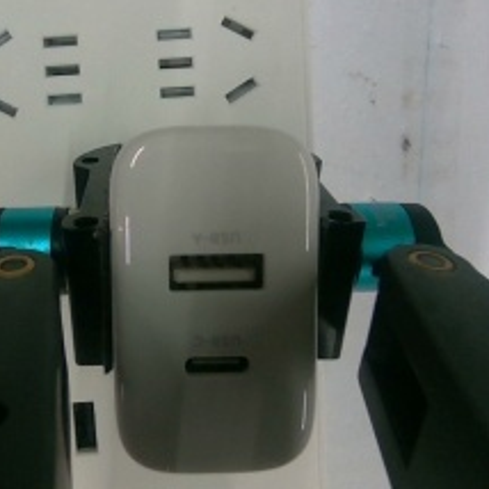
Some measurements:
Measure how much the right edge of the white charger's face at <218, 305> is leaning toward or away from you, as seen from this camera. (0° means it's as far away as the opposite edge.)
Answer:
4 degrees away from me.
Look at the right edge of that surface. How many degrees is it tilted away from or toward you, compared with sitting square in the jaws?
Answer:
4 degrees toward me.
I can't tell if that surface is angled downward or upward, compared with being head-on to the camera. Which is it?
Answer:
Downward.
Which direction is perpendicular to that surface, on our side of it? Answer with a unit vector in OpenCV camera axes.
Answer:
x=0.12, y=0.13, z=-0.98
